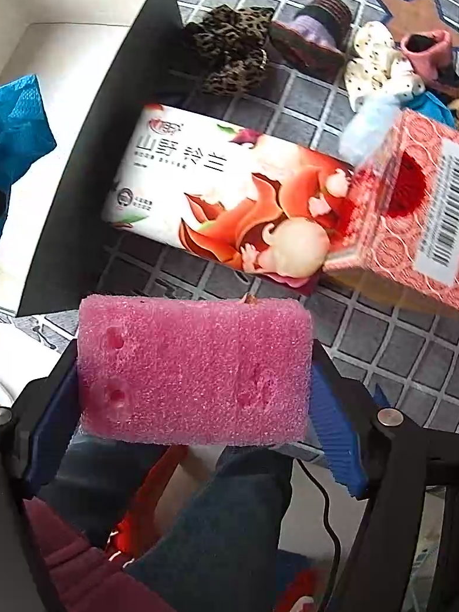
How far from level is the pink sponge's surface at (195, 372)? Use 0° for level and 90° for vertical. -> 10 degrees
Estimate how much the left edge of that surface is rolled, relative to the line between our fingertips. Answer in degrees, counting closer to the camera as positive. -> 0
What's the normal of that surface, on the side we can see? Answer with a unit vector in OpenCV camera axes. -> x=0.10, y=-0.02, z=-0.99
